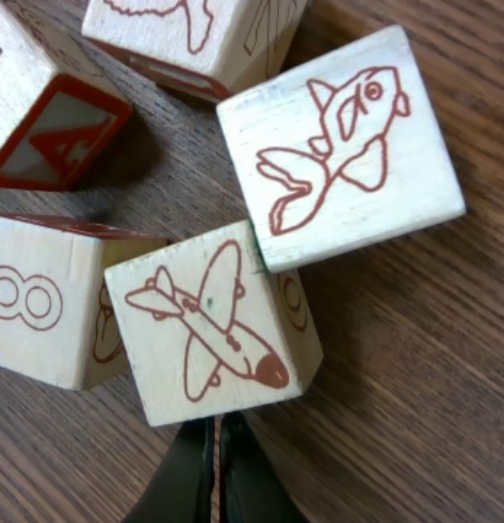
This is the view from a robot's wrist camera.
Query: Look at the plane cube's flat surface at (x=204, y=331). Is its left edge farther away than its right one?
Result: Yes.
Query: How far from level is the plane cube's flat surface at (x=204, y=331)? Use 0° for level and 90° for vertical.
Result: 2°.
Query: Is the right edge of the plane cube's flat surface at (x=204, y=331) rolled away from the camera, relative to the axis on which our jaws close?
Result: No.
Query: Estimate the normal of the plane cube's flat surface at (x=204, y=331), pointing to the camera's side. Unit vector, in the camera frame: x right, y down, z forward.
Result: [-0.22, 0.04, -0.97]
